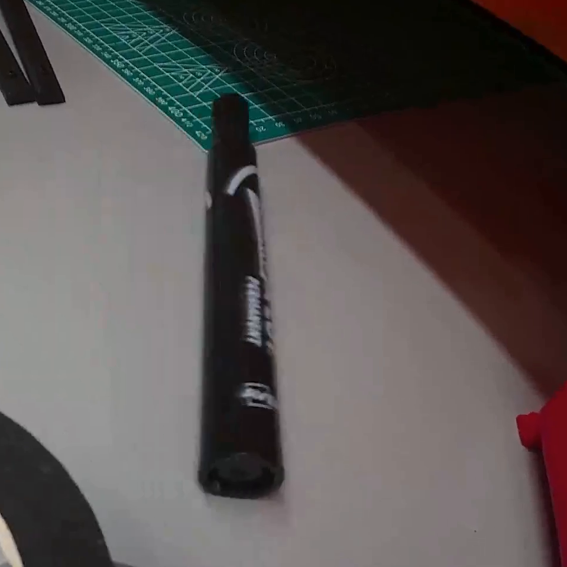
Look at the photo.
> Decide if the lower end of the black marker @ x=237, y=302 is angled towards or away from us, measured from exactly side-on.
Towards us
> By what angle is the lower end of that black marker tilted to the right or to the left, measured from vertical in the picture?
1 degree to the right
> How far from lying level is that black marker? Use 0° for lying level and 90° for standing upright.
3 degrees
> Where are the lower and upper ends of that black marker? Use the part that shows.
x=239, y=496 and x=230, y=94
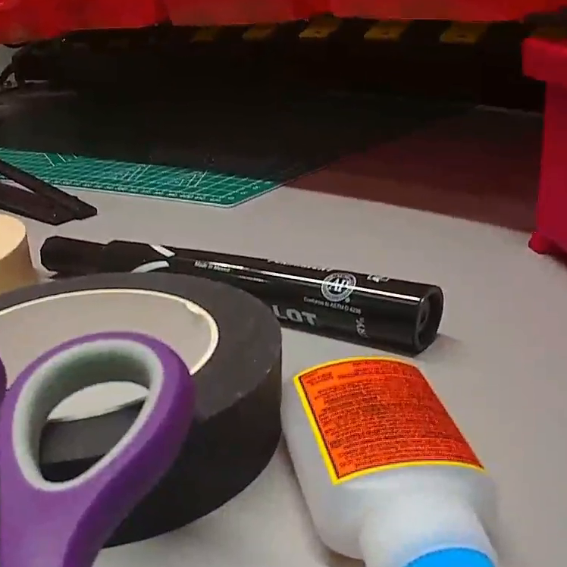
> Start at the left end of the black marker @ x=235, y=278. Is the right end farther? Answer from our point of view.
Nope
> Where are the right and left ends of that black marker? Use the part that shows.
x=439, y=328 and x=42, y=236
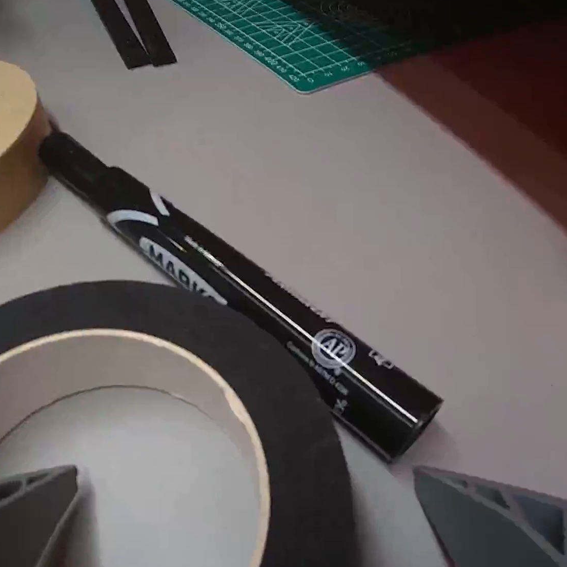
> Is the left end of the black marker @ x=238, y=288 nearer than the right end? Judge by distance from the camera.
Nope
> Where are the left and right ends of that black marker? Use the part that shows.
x=42, y=142 and x=423, y=430
